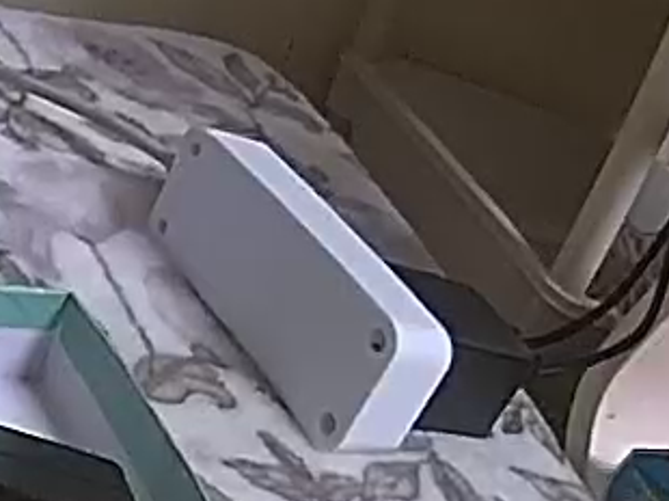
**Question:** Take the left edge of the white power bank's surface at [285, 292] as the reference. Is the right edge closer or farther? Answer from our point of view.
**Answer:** Closer.

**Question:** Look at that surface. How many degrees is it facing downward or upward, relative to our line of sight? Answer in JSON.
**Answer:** {"direction": "up", "degrees": 8}

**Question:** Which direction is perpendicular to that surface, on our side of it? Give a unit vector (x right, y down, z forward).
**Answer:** x=-0.65, y=-0.13, z=-0.75

